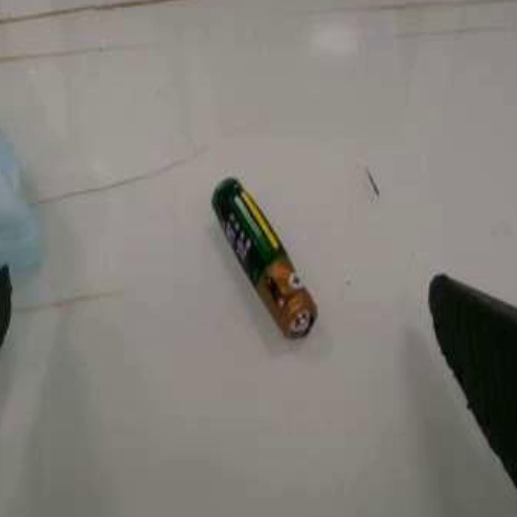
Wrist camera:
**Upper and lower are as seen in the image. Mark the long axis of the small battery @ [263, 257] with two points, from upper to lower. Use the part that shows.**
[222, 180] and [305, 335]

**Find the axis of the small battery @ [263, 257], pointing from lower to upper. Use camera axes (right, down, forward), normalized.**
(-0.47, -0.68, 0.56)

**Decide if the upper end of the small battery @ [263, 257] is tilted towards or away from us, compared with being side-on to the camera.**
away

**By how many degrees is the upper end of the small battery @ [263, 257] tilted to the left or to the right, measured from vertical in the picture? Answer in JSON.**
{"direction": "left", "degrees": 28}

